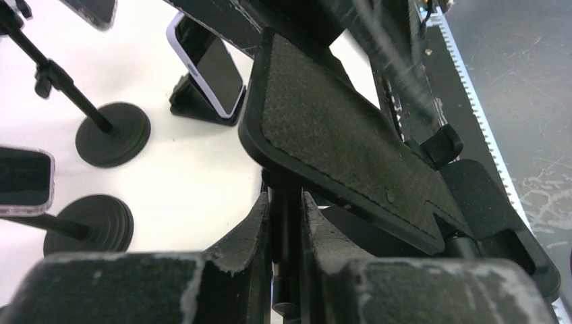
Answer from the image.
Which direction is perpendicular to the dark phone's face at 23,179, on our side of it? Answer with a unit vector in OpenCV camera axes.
[0.62, -0.67, -0.42]
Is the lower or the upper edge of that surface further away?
the upper edge
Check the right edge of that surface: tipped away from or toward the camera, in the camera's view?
away from the camera
